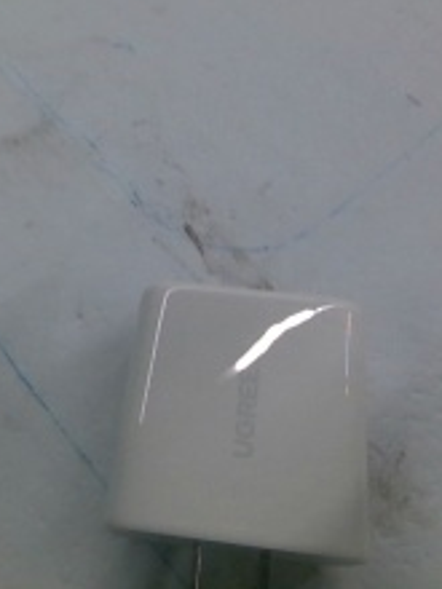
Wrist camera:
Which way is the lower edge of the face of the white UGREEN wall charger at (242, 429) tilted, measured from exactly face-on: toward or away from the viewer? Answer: toward
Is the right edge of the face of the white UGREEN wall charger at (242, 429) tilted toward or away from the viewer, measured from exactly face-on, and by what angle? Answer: 6° away
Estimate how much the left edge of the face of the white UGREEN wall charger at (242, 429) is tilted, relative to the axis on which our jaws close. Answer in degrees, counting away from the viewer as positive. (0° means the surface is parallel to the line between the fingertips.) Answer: 0
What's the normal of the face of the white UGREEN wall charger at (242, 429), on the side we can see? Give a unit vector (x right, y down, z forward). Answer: [0.06, -0.43, -0.90]
